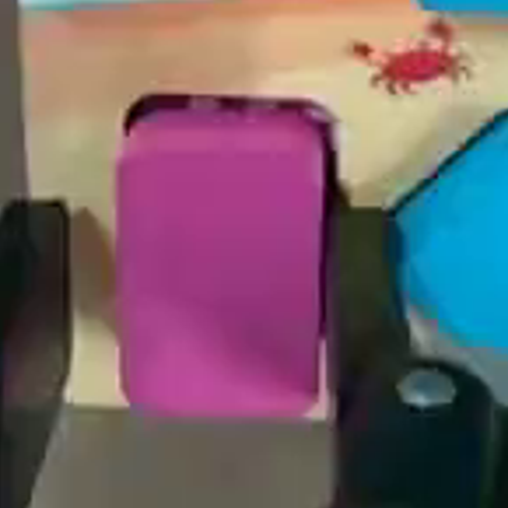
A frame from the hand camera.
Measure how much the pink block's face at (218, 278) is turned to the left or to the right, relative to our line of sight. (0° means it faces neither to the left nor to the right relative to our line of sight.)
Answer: 1 deg to the left
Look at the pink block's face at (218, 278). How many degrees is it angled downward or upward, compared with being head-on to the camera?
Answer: 26 deg downward
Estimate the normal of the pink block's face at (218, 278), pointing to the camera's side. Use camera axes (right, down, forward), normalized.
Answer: [0.00, 0.43, -0.90]
